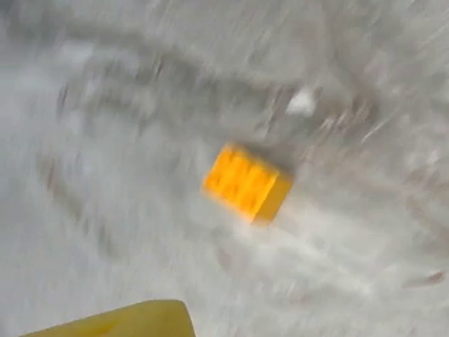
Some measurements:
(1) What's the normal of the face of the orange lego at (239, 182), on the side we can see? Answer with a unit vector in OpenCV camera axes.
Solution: x=-0.58, y=-0.23, z=-0.78
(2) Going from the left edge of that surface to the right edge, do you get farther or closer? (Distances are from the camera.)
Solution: closer
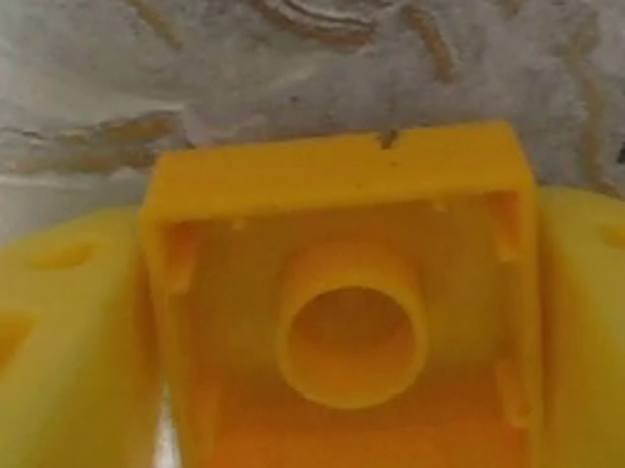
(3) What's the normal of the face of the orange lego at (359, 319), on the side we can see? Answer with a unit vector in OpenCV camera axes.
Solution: x=0.00, y=0.51, z=-0.86
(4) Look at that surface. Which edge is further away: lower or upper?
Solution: the lower edge
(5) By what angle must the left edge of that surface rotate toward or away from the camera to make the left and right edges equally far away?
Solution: turn it away from the camera by 3 degrees
